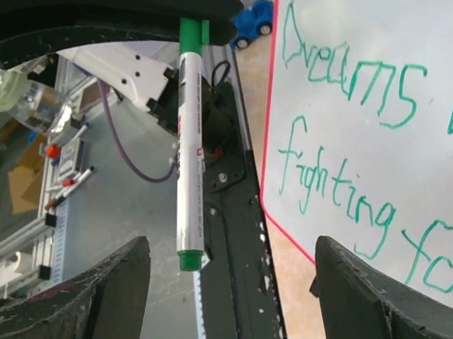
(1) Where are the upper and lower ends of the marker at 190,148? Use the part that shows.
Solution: 190,19 and 190,271
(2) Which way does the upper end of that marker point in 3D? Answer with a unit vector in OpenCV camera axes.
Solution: [-0.03, -0.92, 0.39]
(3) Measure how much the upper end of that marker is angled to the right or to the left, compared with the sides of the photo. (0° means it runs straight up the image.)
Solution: 0°
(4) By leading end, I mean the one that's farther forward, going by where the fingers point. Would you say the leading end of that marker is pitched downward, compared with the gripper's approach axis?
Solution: no
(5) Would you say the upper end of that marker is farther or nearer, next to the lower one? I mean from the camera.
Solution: farther
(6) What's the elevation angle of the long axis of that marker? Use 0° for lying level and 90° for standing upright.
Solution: 6°
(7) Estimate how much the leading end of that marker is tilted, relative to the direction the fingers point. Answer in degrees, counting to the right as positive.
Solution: -3
